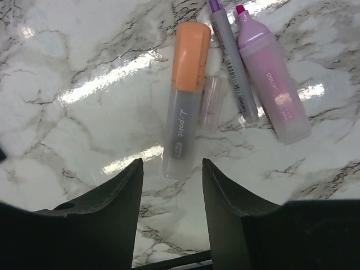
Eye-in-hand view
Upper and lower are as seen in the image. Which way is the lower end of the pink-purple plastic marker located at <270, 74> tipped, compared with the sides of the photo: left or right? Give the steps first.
Ends: lower <297, 141>; upper <240, 4>
Result: Right.
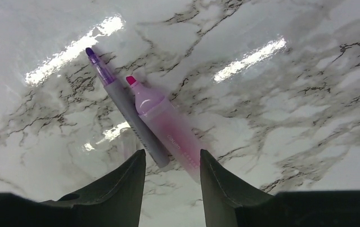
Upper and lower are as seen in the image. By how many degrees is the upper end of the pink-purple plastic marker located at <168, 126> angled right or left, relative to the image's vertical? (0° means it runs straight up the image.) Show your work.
Ends: upper <130, 75>; lower <205, 177>
Result: 36 degrees left.
